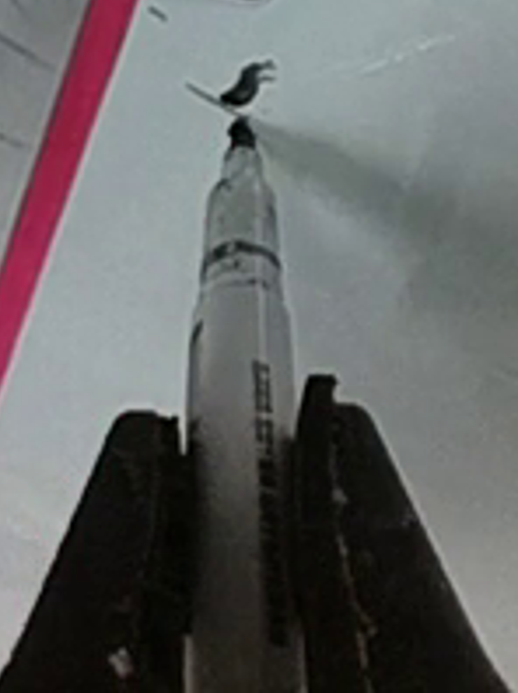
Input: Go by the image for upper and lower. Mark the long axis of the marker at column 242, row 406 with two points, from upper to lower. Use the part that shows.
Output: column 242, row 120 and column 241, row 691
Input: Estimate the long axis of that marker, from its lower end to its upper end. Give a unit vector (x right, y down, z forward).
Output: x=-0.01, y=-0.63, z=0.78
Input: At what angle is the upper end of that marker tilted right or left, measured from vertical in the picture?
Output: 0 deg
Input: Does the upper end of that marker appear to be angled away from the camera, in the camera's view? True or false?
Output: True
